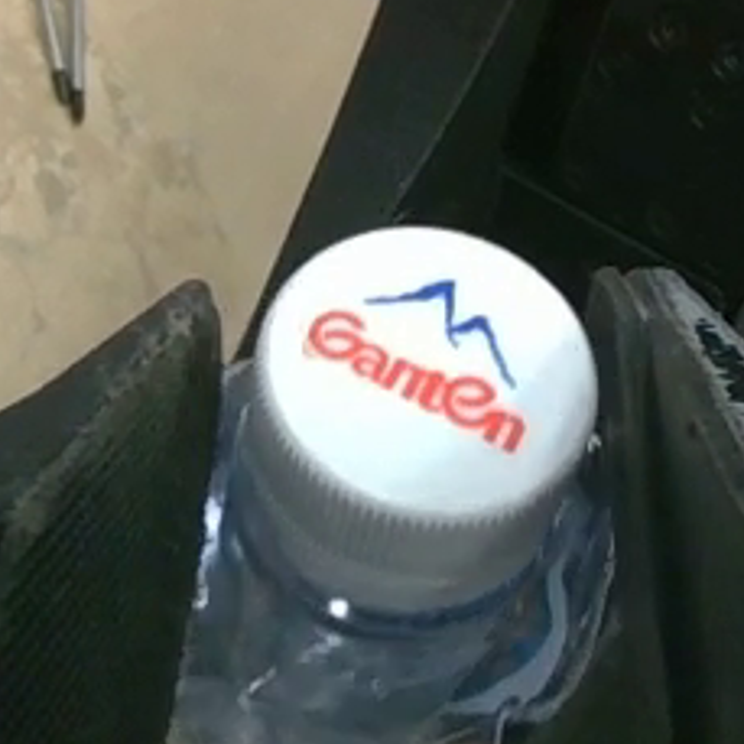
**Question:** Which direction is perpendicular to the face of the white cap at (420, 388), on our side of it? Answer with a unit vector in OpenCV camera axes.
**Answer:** [0.11, -0.46, -0.88]

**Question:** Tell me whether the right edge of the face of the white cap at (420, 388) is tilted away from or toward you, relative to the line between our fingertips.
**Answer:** Away

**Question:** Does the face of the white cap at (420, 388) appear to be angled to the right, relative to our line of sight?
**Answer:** Yes

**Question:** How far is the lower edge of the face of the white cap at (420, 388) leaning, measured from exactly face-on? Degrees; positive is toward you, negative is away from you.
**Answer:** 27

